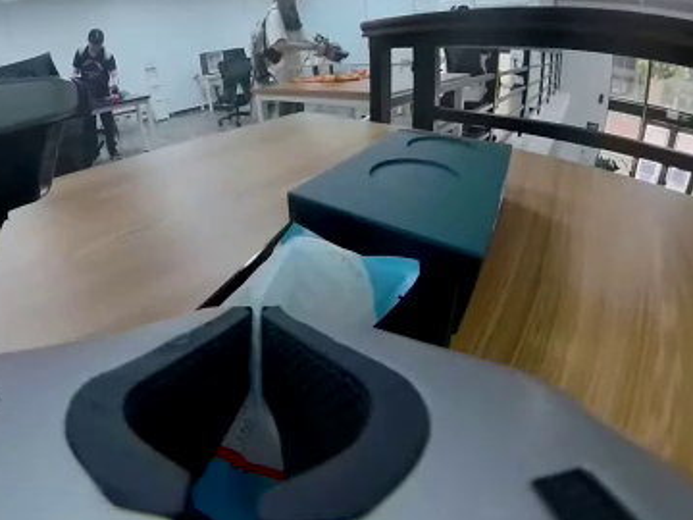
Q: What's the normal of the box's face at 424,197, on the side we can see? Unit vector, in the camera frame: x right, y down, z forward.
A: [0.03, -0.76, -0.64]
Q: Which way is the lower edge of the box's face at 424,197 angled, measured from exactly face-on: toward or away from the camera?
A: toward the camera
